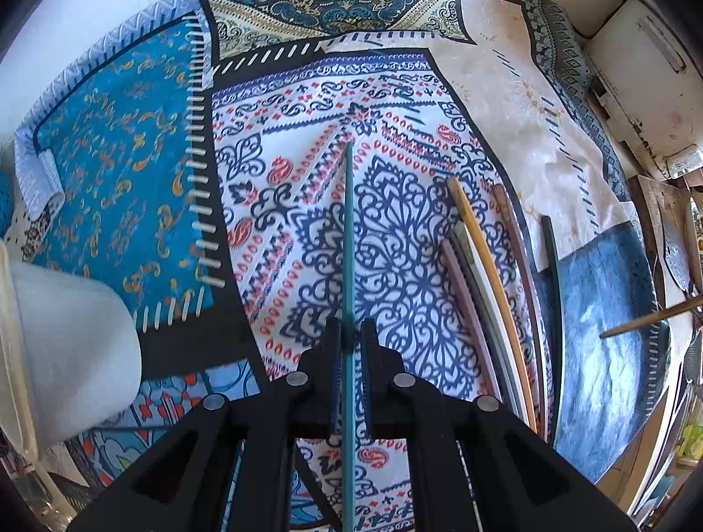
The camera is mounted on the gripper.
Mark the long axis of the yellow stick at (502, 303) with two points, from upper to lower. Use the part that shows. (449, 178) and (534, 433)
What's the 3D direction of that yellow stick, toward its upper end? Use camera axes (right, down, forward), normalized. (-0.39, -0.92, 0.06)
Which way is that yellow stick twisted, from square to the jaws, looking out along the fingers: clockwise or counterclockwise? Counterclockwise.
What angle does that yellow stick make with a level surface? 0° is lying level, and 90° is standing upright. 2 degrees.
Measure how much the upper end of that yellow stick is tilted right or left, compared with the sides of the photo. Left by 18 degrees.
